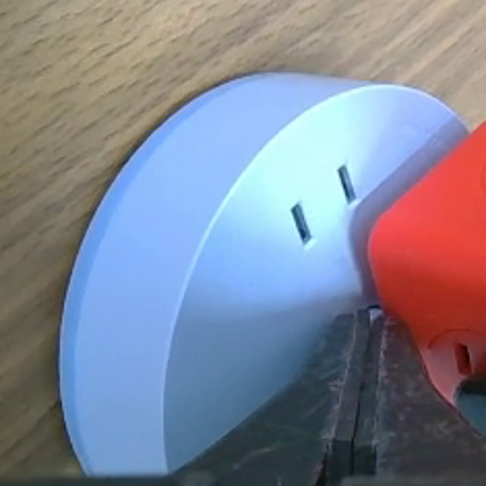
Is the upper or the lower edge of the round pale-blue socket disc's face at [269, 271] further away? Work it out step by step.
Normal (right, down, forward): x=0.60, y=0.20, z=-0.77
Result: Lower.
